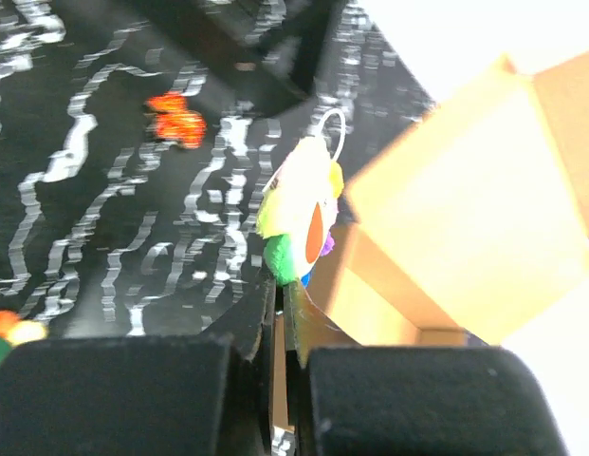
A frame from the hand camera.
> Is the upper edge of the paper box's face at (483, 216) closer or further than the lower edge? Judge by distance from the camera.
Closer
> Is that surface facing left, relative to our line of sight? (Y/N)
N
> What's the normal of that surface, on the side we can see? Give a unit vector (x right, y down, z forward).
x=0.23, y=0.54, z=-0.81
